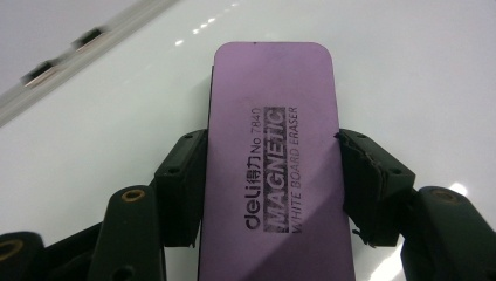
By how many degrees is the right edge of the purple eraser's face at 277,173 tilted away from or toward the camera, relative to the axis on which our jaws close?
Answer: 0°
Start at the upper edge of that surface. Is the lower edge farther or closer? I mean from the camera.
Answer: closer
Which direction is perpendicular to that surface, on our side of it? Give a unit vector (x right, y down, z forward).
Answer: x=0.00, y=-0.36, z=-0.93
